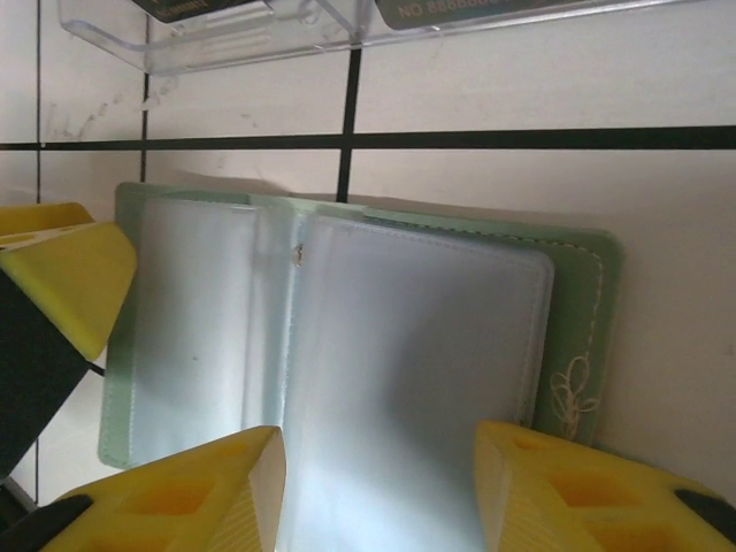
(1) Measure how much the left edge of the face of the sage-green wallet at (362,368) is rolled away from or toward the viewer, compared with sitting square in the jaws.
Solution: away from the viewer by 31 degrees
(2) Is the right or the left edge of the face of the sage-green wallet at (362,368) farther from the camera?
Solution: the left edge
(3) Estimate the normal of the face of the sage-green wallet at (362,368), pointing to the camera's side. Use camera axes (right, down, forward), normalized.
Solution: x=-0.52, y=0.06, z=-0.85
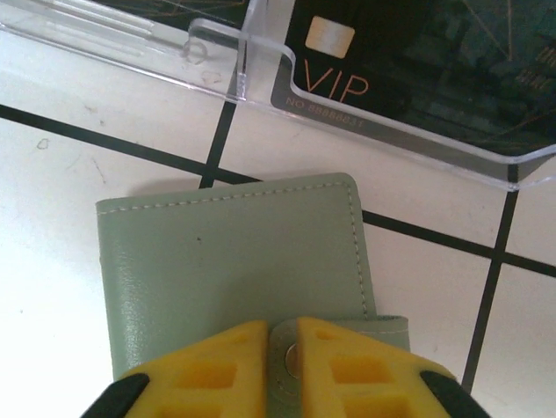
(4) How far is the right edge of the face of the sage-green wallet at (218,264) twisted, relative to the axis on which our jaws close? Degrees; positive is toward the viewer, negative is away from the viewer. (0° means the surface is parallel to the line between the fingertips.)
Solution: -4
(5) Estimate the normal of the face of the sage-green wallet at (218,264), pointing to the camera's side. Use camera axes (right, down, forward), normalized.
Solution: x=0.06, y=-0.09, z=-0.99
